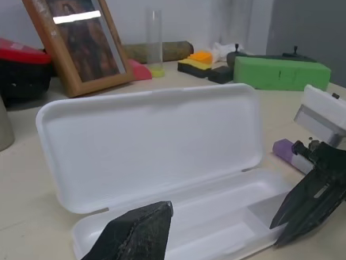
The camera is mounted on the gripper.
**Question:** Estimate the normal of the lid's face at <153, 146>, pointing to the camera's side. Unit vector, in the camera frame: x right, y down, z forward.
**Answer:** [0.42, 0.11, -0.90]

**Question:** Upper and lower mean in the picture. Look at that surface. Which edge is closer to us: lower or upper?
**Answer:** upper

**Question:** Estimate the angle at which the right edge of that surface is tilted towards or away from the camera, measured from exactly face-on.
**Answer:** 22 degrees away

